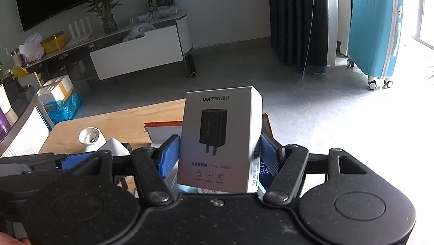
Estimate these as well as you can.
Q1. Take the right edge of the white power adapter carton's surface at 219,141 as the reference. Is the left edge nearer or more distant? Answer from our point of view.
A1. More distant

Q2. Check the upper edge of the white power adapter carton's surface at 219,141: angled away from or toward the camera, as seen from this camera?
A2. Away from the camera

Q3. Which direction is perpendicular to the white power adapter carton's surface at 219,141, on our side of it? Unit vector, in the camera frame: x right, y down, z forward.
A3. x=-0.41, y=-0.24, z=-0.88

